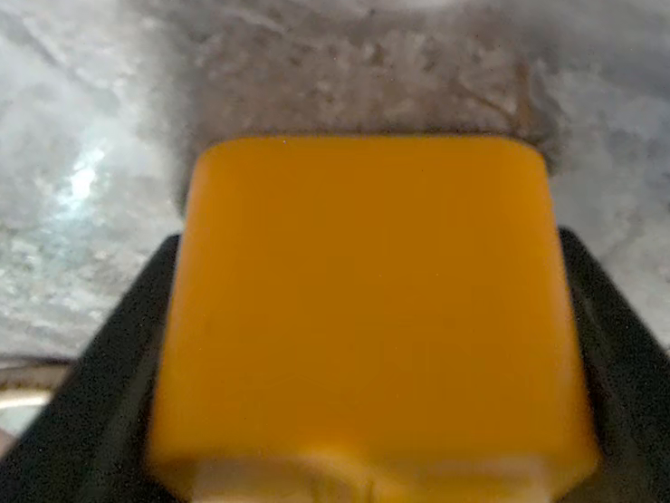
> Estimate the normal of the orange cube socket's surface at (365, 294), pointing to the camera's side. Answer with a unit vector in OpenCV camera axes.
x=-0.02, y=-0.16, z=-0.99
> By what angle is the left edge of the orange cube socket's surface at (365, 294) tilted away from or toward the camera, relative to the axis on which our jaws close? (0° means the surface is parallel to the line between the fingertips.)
Toward the camera by 2 deg.
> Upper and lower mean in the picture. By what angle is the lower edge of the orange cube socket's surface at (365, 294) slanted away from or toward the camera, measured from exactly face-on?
Toward the camera by 6 deg.
